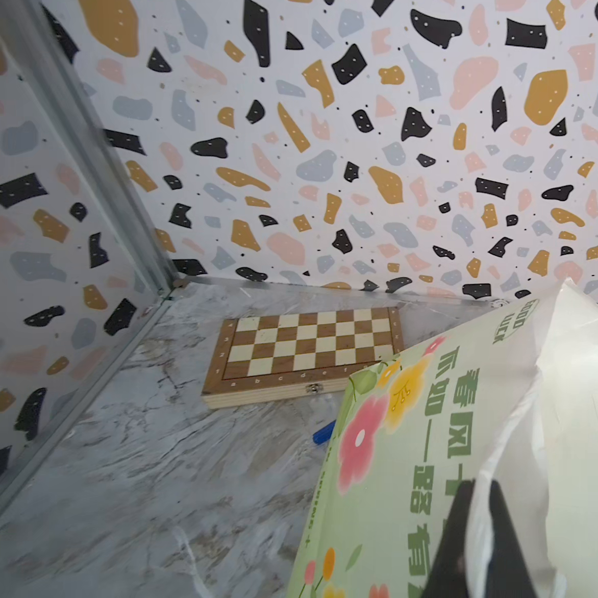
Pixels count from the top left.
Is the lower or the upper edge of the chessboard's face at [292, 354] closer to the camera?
Lower.
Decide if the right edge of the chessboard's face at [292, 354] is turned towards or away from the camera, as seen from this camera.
Towards.
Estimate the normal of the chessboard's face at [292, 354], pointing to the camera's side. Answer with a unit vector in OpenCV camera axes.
x=-0.17, y=-0.73, z=-0.66
